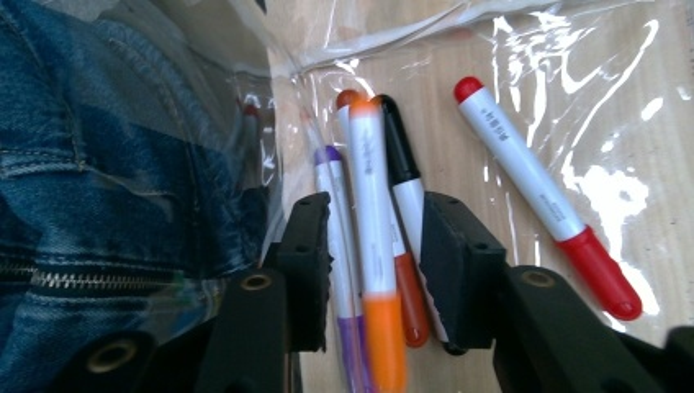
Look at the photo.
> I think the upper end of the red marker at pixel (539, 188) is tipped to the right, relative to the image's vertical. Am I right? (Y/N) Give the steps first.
Ends: upper (460, 81); lower (636, 318)
Result: N
